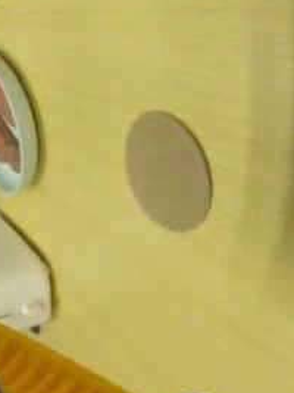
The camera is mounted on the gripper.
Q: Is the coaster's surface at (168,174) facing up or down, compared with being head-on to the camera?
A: Down.
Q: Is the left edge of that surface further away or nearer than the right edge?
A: Further away.
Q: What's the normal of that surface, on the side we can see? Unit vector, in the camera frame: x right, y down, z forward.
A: [-0.73, 0.36, -0.58]
